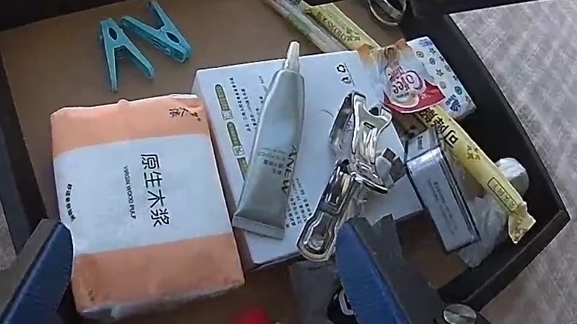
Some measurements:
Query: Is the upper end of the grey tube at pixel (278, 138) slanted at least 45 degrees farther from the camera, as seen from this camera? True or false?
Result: False
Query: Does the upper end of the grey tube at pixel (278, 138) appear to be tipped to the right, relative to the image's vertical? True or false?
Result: True
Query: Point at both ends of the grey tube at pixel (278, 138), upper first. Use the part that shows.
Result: (296, 42) and (258, 235)
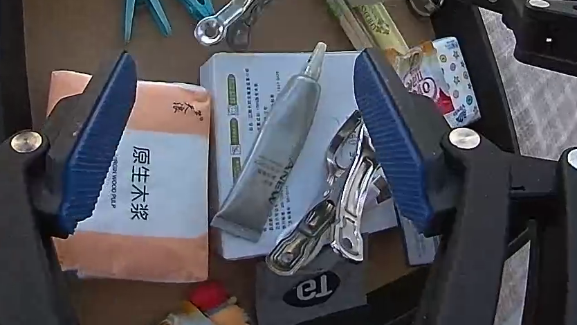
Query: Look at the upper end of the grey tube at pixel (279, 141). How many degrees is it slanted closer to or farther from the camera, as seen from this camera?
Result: Farther by 6 degrees
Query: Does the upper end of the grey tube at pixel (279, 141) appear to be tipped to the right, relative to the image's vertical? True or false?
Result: True
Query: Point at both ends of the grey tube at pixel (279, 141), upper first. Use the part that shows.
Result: (322, 43) and (232, 236)
